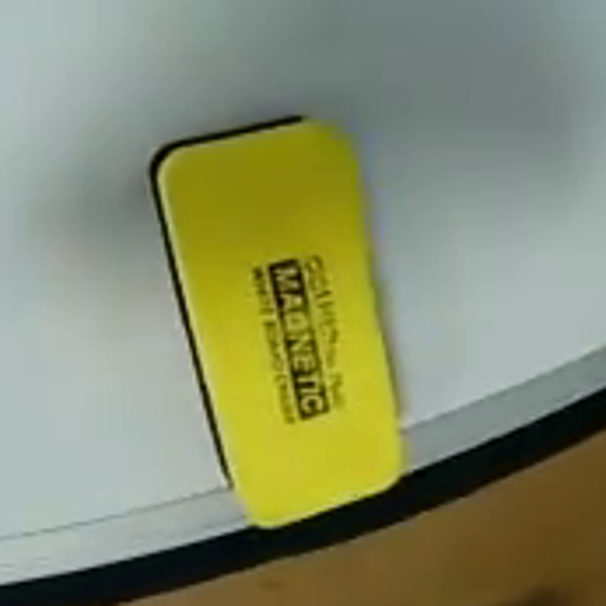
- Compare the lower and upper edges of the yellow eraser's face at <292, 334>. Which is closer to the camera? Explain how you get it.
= Normal (right, down, forward): x=0.32, y=0.26, z=-0.91
Result: the upper edge
